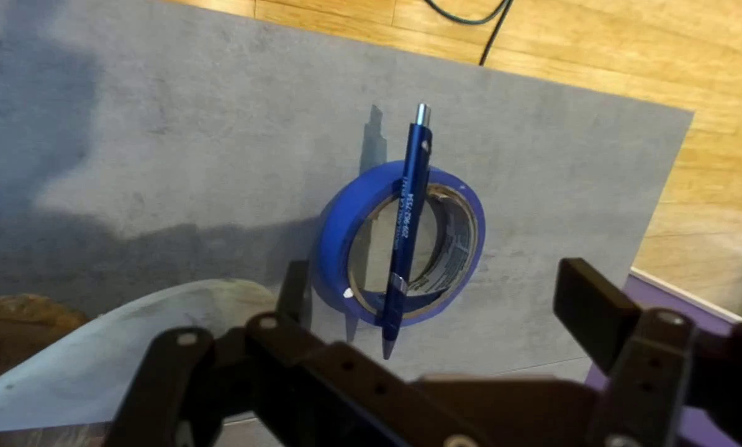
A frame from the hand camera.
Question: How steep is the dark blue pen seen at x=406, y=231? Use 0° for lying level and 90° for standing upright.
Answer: 2 deg

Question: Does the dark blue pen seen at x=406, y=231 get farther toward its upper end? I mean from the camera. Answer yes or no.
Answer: No

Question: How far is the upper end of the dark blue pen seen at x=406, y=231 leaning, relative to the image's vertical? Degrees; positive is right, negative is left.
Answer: 9

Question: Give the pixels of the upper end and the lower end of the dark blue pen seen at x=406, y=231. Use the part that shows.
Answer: x=425, y=104 and x=386, y=359

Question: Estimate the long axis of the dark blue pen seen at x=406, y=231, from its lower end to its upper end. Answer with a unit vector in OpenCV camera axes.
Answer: (0.12, -0.94, -0.33)

